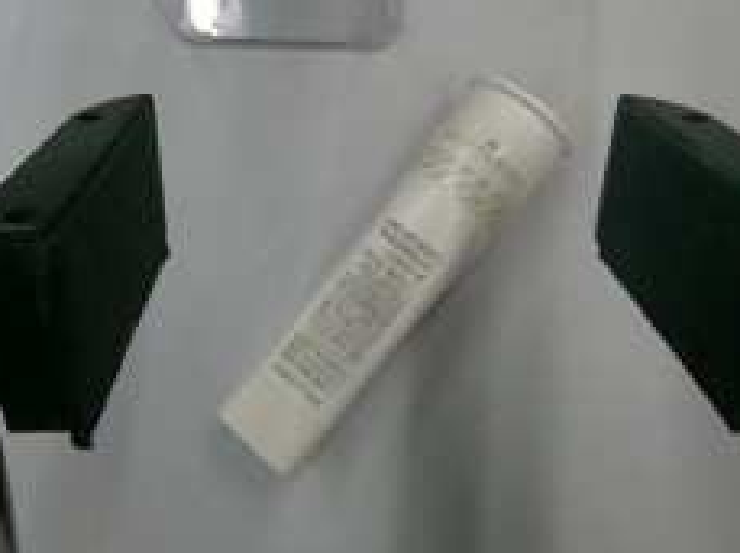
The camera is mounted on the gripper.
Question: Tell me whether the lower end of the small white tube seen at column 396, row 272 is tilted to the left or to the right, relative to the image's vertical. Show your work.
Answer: Ends: lower column 252, row 451; upper column 535, row 98
Result: left

